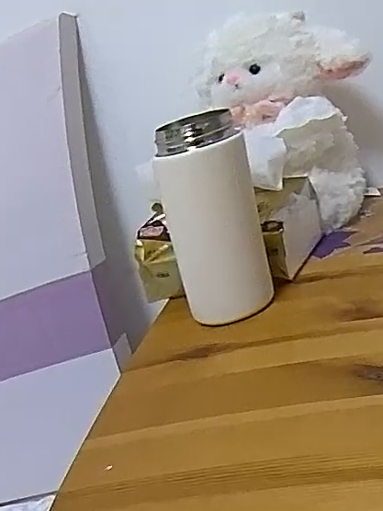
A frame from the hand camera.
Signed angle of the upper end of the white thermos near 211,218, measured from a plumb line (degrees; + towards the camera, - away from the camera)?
1
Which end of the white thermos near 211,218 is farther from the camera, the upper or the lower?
the lower end
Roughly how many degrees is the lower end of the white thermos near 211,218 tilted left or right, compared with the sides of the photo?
right by 11°
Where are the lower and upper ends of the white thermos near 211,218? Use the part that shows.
234,322 and 192,114
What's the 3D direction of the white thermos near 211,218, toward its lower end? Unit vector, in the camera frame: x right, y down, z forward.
(0.25, 0.92, 0.31)
